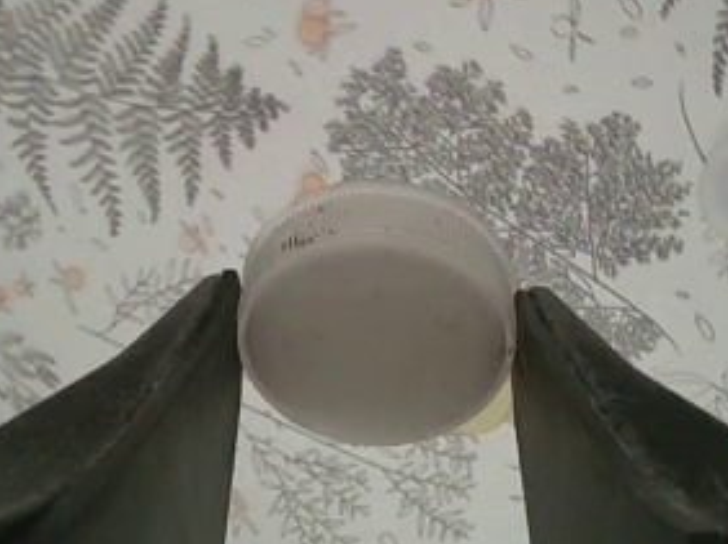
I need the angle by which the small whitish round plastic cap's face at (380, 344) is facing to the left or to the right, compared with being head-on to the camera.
left by 1 deg
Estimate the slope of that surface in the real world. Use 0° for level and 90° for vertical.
35 deg
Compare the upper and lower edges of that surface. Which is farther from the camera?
lower
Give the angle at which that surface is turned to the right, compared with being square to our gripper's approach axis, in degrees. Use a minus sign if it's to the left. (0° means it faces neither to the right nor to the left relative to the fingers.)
0
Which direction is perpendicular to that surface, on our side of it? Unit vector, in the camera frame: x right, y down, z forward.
x=-0.02, y=0.60, z=-0.80
